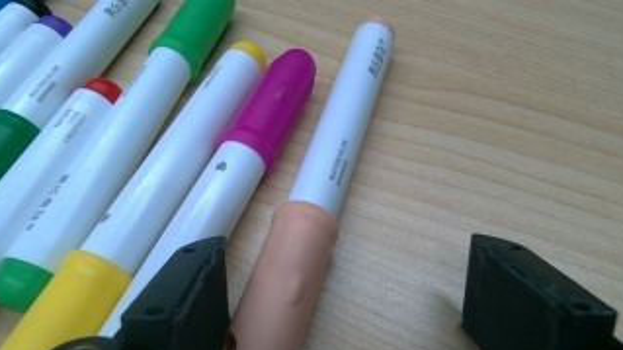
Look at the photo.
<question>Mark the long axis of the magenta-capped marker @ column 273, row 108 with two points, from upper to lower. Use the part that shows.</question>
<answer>column 305, row 52 and column 243, row 162</answer>
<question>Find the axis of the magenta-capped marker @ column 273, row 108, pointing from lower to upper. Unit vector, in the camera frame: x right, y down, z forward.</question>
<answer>x=0.34, y=-0.74, z=0.58</answer>
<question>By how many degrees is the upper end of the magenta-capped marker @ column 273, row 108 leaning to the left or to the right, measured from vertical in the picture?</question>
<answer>29° right</answer>
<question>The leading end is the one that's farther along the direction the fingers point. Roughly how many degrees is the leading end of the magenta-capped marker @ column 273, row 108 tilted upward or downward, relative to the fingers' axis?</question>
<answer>42° up</answer>
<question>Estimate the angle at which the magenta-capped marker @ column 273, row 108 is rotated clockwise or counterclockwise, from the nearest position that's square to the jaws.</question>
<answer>28° CW</answer>
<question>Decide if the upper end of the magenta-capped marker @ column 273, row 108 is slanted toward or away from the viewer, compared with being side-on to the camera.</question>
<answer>away</answer>
